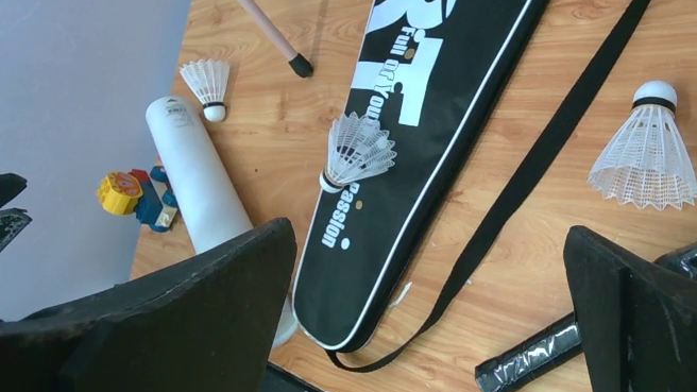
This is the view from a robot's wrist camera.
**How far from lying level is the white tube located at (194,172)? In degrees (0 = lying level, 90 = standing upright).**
0°

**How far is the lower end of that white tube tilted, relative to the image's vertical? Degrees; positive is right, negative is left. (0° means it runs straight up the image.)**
23

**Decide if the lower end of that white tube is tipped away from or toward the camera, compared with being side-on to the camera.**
toward

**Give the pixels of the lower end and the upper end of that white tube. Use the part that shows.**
(225,242) and (162,97)

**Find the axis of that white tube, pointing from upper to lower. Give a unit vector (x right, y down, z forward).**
x=0.45, y=0.66, z=-0.60

